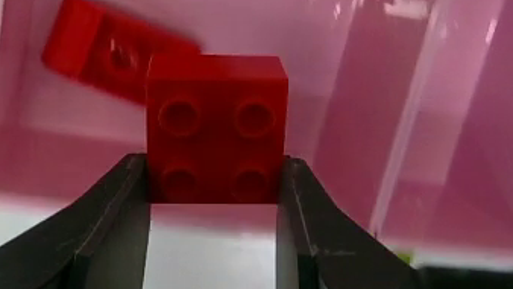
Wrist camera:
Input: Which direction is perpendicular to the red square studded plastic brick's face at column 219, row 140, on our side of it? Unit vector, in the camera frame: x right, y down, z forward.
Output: x=0.07, y=0.39, z=-0.92
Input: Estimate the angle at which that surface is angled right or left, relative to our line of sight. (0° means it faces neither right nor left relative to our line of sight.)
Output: 1 degree right
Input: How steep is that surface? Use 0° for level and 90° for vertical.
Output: 9 degrees
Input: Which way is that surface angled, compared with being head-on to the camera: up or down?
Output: down
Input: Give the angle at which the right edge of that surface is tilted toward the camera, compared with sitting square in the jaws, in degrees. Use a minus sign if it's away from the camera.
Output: -2
